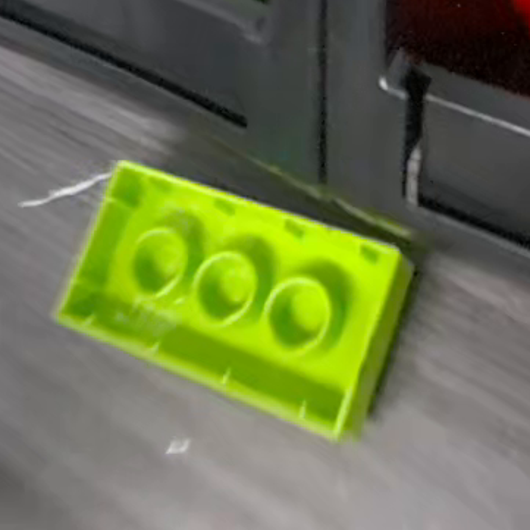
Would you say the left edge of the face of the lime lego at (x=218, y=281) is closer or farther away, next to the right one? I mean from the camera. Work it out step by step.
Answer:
Normal (right, down, forward): (-0.43, -0.19, -0.88)
Result: Farther away
